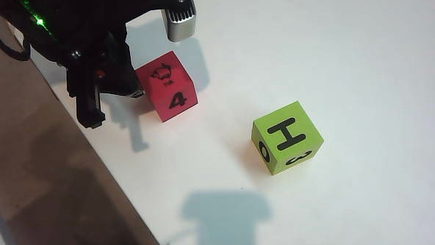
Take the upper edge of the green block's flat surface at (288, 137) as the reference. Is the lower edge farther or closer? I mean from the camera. Closer.
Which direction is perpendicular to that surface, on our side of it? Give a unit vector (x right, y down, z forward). [-0.08, -0.40, -0.91]
